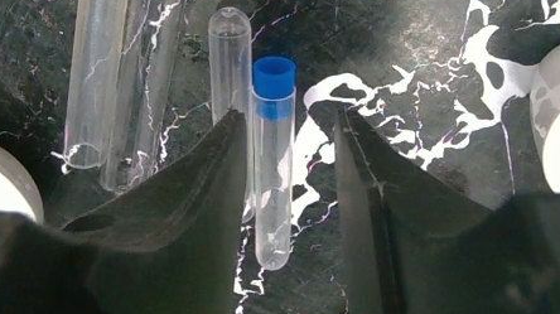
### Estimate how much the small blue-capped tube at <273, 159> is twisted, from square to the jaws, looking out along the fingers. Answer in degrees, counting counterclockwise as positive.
-2

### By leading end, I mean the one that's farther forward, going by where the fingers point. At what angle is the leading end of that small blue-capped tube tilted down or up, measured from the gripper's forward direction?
70° up.

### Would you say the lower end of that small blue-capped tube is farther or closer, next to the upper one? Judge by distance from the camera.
Farther.

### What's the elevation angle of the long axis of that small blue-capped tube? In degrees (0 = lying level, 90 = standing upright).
3°.

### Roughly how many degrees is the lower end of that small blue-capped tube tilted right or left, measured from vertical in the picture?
1° left.

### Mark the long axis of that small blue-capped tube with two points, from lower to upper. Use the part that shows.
<271, 270> and <274, 56>

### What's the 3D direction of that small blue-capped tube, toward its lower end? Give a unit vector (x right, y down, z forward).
x=-0.02, y=0.75, z=0.66

